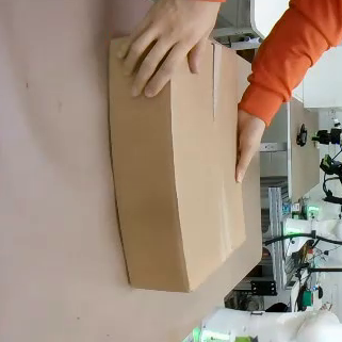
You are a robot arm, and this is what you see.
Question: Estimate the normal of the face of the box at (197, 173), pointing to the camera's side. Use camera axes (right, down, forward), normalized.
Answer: [0.86, -0.02, -0.50]

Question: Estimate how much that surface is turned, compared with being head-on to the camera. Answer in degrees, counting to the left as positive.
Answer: -64

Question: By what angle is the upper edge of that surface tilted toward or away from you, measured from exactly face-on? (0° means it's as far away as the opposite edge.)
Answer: away from me by 1 degree

